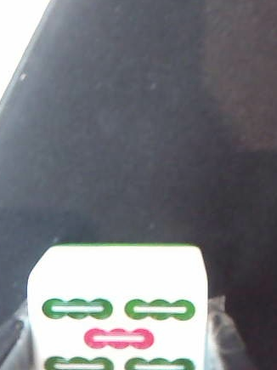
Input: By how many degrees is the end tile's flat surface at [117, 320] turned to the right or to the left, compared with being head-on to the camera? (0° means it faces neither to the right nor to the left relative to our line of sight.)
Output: 9 deg left
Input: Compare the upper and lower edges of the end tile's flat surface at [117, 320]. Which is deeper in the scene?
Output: lower
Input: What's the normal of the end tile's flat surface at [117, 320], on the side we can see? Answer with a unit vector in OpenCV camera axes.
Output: (-0.09, 0.24, -0.97)
